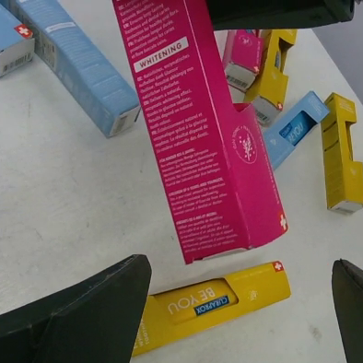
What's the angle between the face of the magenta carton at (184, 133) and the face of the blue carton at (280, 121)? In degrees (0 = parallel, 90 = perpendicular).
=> 59 deg
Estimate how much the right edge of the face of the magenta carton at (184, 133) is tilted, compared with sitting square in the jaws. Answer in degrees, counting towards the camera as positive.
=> 19
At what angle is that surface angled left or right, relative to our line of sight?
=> 30 deg left
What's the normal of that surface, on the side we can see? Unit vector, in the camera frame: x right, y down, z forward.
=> (-0.51, 0.01, -0.86)
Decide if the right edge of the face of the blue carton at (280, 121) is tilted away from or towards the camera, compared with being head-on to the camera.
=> away
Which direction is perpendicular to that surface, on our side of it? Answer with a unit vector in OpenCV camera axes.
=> (0.39, -0.39, -0.83)
